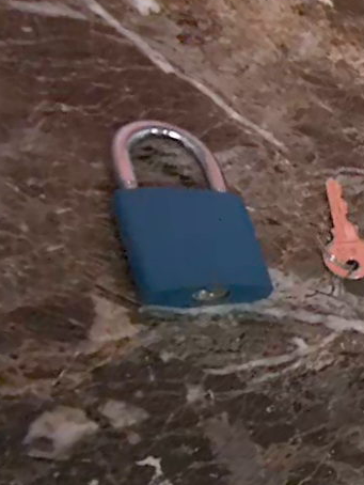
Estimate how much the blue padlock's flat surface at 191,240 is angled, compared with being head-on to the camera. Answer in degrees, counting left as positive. -15
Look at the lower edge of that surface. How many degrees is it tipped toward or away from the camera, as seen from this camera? 27 degrees toward the camera
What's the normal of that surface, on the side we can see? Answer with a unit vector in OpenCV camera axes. (0.22, -0.44, -0.87)
